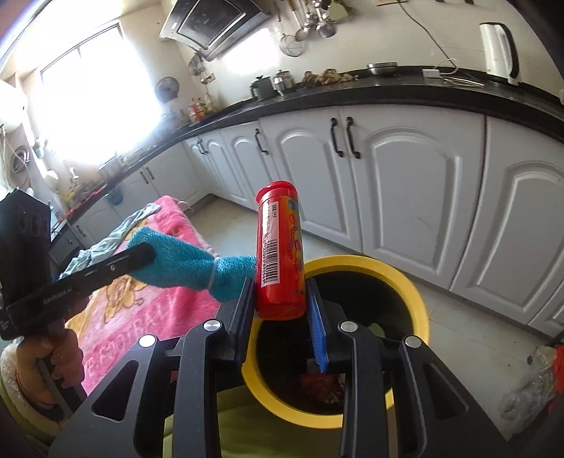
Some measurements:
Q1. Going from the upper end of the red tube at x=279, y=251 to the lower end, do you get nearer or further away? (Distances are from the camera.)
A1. nearer

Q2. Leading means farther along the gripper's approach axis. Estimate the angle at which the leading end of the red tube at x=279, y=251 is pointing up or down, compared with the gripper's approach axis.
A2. up by 40 degrees

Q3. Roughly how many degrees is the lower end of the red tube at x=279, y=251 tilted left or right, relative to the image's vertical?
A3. right by 3 degrees

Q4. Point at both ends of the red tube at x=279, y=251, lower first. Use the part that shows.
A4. x=282, y=320 and x=275, y=181

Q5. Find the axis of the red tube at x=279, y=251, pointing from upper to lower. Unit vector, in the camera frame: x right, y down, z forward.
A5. x=0.05, y=0.81, z=-0.58

